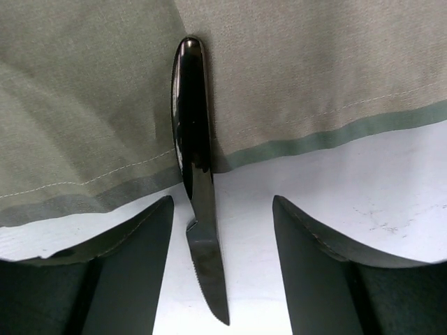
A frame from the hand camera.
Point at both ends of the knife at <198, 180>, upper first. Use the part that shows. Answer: <181, 37> and <216, 326>
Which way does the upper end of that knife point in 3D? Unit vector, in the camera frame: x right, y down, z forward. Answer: [-0.04, -0.82, -0.57]
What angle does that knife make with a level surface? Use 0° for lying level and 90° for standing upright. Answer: 1°
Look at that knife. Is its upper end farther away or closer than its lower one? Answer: Closer
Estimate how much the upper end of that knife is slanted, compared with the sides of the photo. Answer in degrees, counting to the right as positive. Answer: -7
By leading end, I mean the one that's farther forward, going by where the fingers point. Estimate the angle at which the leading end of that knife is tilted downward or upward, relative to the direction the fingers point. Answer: Upward by 75°
